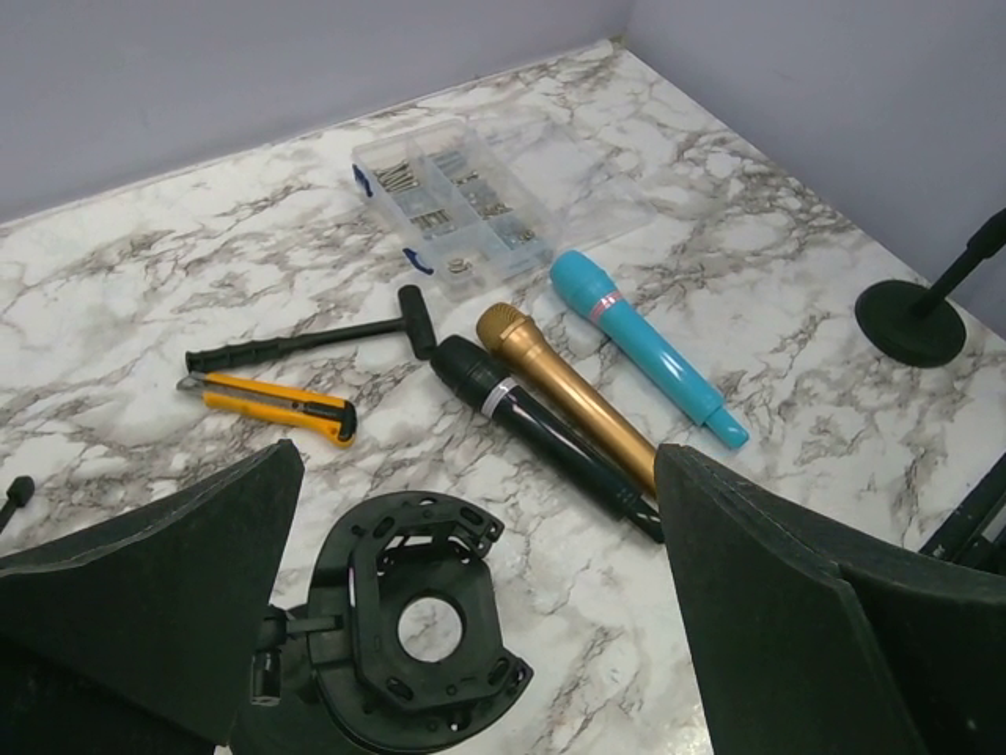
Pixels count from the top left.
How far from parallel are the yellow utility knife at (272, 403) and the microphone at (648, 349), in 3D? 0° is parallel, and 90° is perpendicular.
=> 38 degrees
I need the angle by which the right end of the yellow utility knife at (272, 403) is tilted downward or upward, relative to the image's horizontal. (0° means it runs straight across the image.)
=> 12 degrees down
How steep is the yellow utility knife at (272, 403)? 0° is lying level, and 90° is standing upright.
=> 2 degrees
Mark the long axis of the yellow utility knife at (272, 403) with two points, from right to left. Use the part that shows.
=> (358, 422) and (179, 382)
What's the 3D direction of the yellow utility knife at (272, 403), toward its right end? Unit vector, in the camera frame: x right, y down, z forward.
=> [0.98, 0.21, -0.02]
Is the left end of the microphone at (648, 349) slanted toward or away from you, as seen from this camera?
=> away
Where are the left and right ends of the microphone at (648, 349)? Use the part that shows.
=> (556, 259) and (743, 444)
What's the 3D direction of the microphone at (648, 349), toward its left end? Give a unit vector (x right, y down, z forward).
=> [-0.64, -0.71, 0.29]
